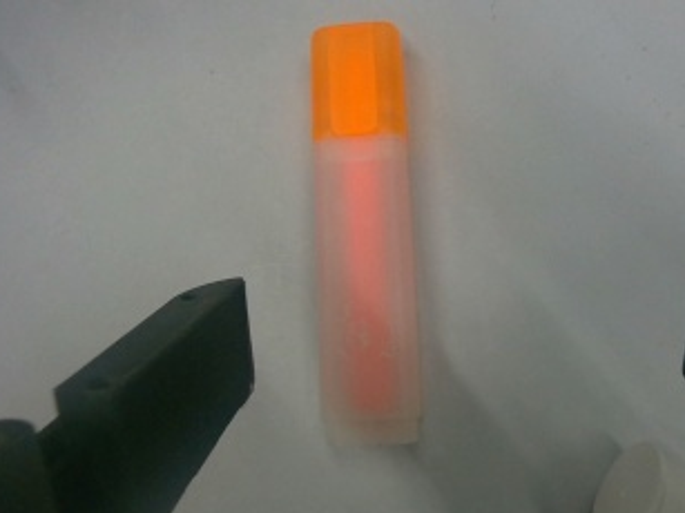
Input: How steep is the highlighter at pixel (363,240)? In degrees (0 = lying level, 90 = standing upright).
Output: 3 deg
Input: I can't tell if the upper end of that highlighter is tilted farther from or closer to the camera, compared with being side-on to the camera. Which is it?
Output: farther
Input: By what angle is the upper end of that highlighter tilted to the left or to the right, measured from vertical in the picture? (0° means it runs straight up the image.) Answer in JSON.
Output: {"direction": "left", "degrees": 3}
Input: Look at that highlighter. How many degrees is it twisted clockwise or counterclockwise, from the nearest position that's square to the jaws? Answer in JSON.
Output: {"direction": "CCW", "degrees": 5}
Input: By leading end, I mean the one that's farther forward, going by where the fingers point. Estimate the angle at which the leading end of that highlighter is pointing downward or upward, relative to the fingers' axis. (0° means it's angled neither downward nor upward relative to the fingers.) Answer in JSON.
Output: {"direction": "up", "degrees": 67}
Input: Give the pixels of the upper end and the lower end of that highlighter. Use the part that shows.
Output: (352,23) and (375,446)
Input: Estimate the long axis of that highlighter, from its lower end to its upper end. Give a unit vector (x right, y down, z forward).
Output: (-0.05, -0.99, 0.14)
